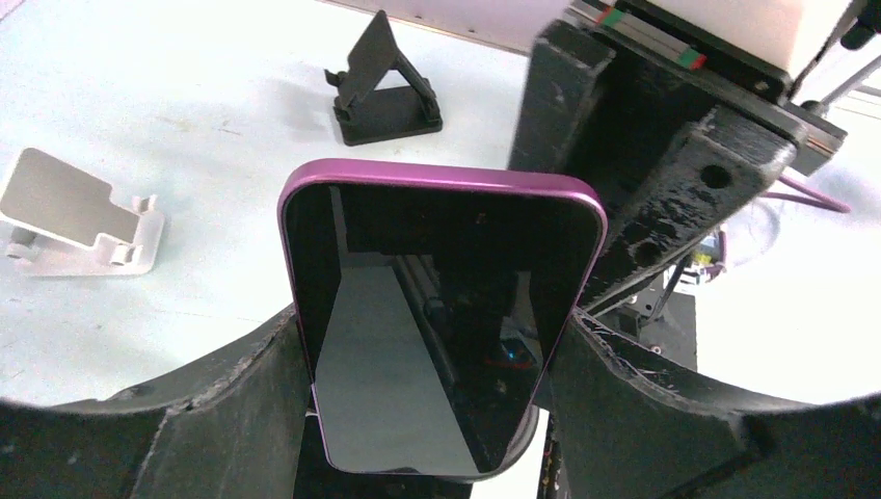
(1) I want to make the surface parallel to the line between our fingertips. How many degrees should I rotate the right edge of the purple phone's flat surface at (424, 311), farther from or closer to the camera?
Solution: Turn it 1° closer to the camera.
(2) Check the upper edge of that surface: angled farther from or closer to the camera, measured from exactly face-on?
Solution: Closer.
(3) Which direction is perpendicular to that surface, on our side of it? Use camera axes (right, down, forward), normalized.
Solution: (0.02, 0.62, -0.78)
